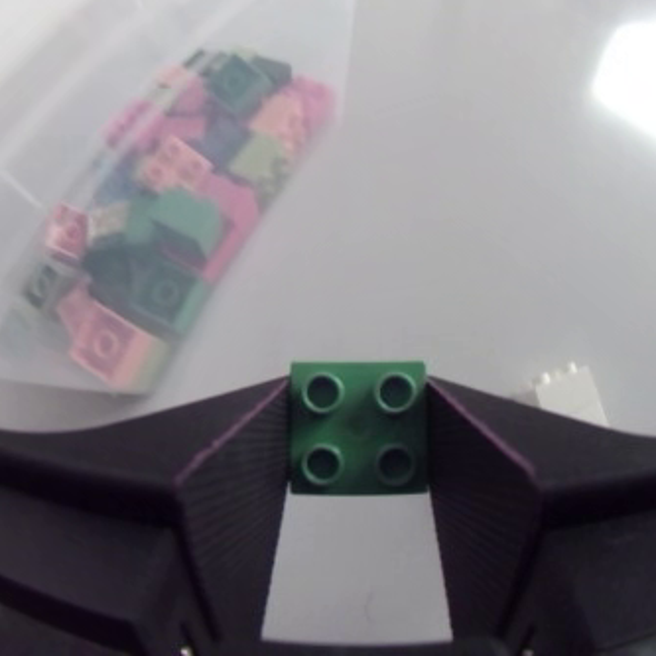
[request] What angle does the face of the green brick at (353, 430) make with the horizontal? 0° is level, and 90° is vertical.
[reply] 10°
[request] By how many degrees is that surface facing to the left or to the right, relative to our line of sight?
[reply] left by 1°
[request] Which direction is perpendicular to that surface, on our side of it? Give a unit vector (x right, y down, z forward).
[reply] (-0.08, -0.10, -0.99)
